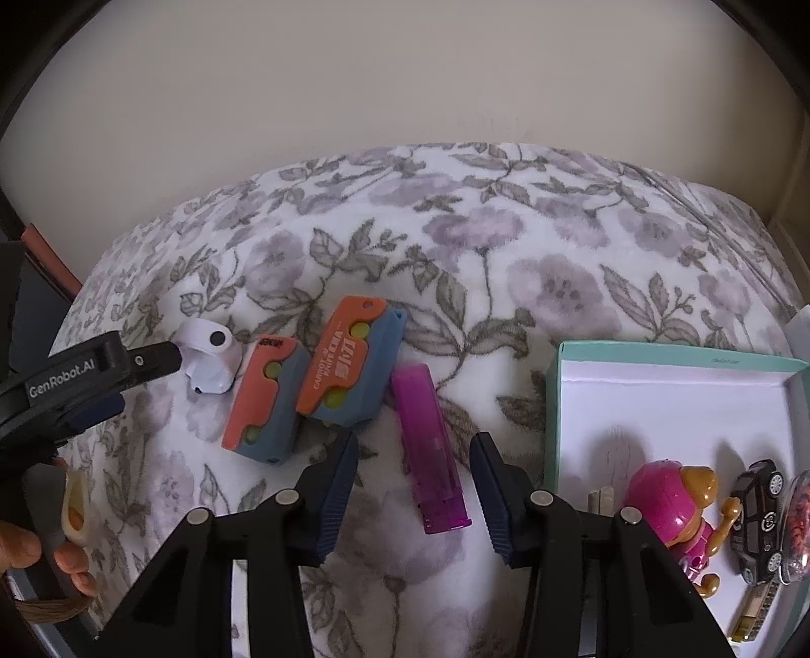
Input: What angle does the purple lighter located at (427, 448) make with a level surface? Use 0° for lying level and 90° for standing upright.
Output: 0 deg
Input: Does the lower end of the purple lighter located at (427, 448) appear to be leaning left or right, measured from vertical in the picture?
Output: Right
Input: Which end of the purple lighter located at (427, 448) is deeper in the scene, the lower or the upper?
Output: Upper
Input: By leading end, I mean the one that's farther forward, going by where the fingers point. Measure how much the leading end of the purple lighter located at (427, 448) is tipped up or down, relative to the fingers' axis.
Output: 45 deg up
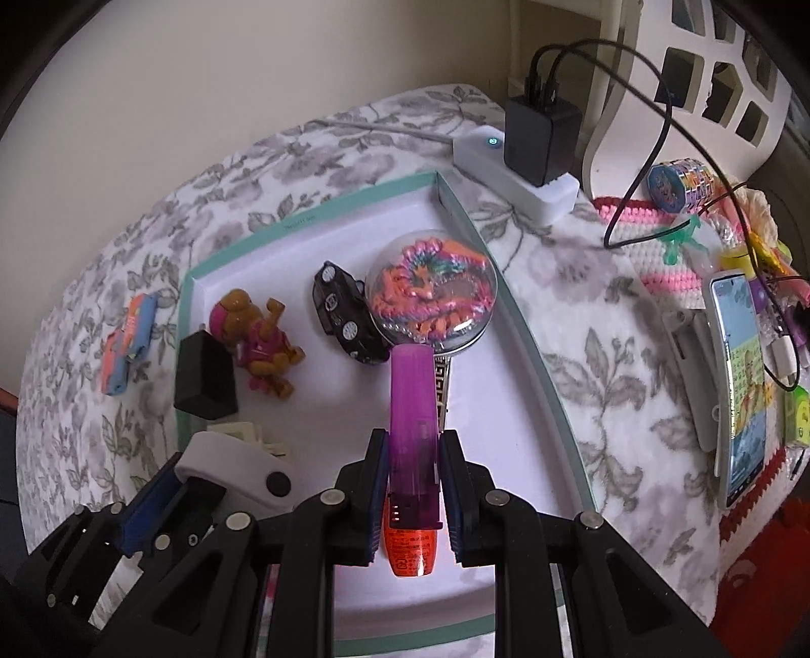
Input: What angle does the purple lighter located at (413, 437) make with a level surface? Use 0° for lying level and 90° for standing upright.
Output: 5 deg
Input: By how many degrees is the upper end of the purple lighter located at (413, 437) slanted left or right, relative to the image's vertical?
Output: 1 deg right
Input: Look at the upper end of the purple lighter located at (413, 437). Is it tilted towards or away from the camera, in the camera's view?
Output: Away
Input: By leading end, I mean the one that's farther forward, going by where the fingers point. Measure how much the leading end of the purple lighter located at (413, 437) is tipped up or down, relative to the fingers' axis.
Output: 51 deg up
